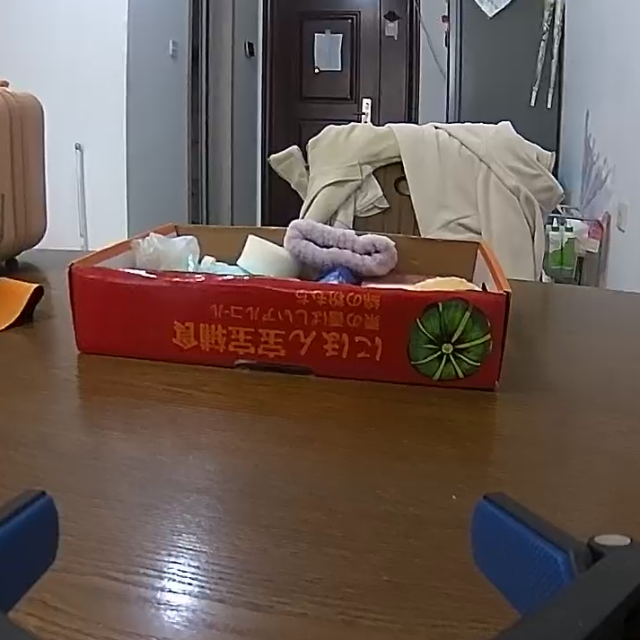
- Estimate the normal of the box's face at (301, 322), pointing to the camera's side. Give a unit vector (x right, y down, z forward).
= x=-0.16, y=0.30, z=-0.94
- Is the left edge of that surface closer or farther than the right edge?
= Farther
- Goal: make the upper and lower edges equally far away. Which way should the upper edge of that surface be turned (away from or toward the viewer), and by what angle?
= Turn it away from the viewer by 18°
